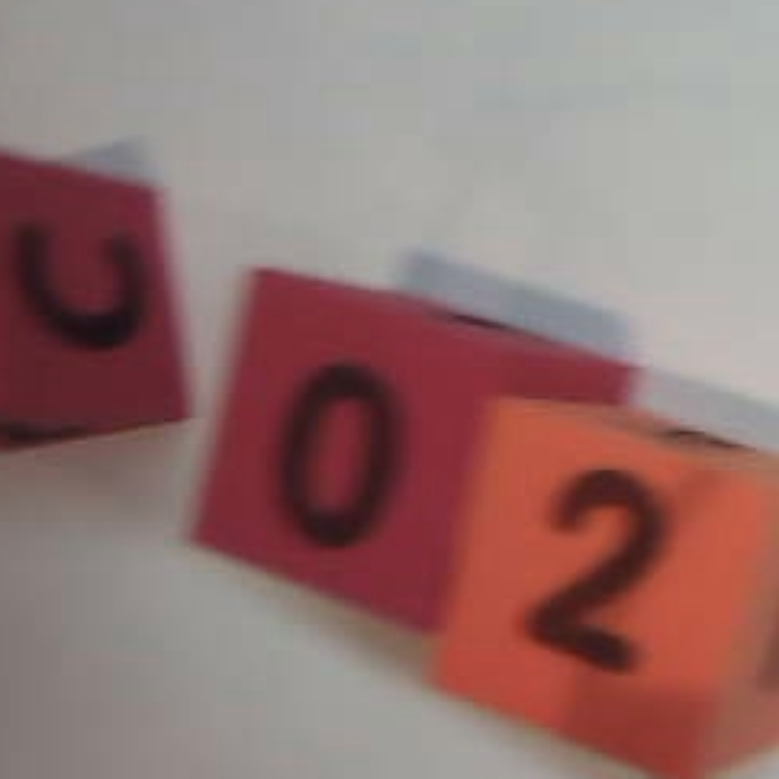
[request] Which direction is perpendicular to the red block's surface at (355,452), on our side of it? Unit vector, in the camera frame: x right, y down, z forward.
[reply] x=-0.57, y=-0.07, z=-0.82
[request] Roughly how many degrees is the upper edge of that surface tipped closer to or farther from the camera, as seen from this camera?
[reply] 2° farther
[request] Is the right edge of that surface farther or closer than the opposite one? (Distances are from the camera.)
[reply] closer
